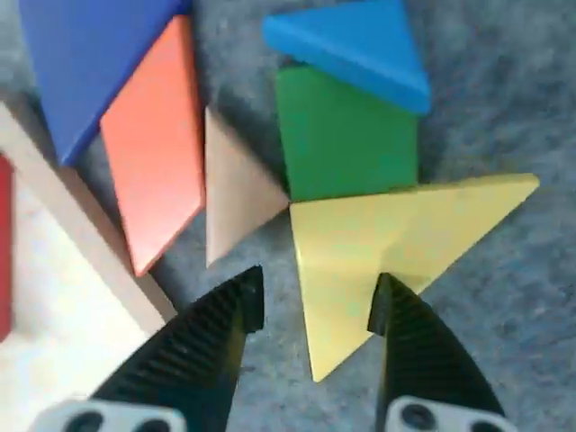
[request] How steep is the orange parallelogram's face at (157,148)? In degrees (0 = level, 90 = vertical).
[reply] 2°
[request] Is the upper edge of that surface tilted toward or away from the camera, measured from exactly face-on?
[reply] Toward
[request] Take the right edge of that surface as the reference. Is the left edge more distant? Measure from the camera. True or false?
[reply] True
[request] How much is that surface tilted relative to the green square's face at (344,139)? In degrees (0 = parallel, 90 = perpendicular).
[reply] 2°
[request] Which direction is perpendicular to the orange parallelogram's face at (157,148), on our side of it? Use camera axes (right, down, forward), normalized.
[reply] x=-0.09, y=0.39, z=-0.92
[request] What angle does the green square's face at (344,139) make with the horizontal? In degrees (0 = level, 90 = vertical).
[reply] 0°
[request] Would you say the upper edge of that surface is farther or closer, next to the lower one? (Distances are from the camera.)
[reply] Closer
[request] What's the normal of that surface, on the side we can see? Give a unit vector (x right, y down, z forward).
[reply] x=-0.05, y=0.41, z=-0.91
